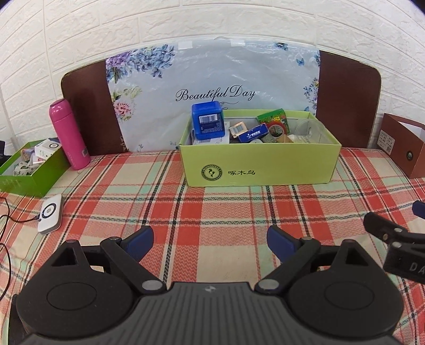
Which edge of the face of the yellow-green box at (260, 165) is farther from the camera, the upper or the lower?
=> Lower.
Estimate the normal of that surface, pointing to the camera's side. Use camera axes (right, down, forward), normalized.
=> (-0.04, 0.63, -0.77)
